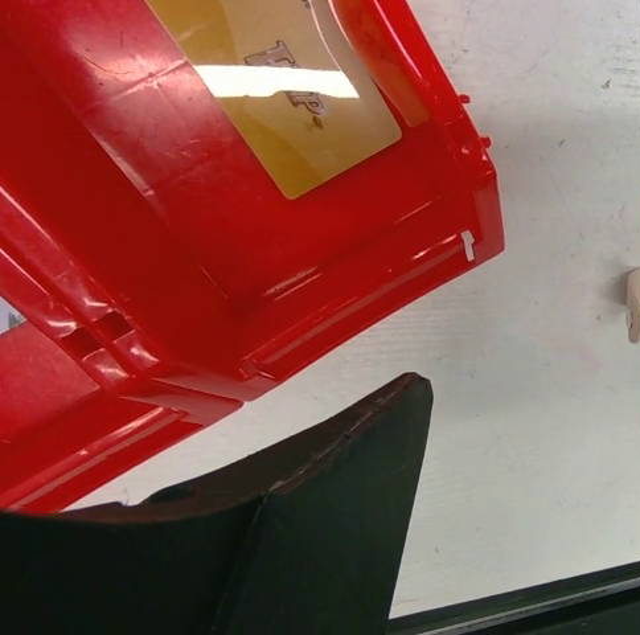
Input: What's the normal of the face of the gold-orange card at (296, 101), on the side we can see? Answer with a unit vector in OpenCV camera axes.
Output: (-0.02, 0.31, -0.95)
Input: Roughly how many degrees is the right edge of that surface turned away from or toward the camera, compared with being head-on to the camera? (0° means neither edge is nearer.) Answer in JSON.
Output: {"direction": "toward", "degrees": 3}
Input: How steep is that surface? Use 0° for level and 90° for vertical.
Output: 2 degrees
